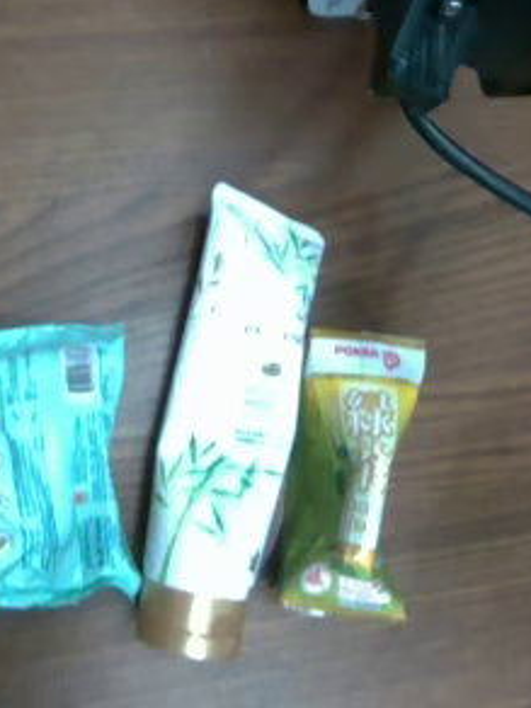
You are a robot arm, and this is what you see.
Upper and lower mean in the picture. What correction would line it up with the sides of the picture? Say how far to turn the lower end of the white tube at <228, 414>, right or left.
Turn it right by 10 degrees.

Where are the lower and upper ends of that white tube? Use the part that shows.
<187, 656> and <265, 192>

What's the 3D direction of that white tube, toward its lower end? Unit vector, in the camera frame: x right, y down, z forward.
[-0.16, 0.97, -0.19]

